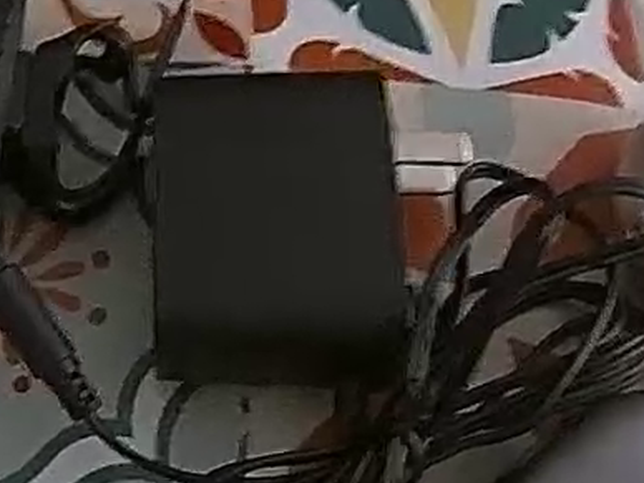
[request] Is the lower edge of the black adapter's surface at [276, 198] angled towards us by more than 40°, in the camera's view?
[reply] no
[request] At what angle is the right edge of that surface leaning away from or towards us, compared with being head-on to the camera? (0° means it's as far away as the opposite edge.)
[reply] away by 5°
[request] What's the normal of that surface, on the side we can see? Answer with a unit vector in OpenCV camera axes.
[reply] (0.12, -0.36, -0.92)
